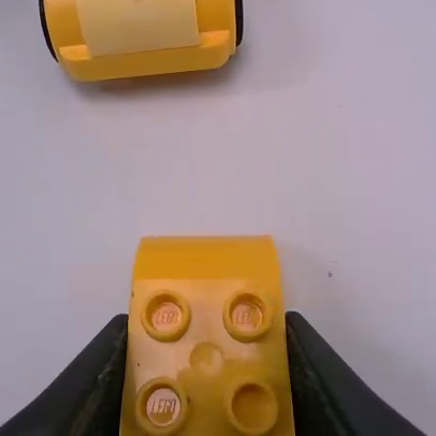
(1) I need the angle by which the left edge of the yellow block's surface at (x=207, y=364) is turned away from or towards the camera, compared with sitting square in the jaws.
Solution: 1 degree away from the camera
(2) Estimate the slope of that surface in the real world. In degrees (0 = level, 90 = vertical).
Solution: 6 degrees
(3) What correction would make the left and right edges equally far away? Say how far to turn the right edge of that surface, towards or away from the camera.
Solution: turn it 2 degrees away from the camera
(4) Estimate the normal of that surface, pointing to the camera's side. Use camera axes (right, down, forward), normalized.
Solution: x=-0.01, y=-0.32, z=-0.95
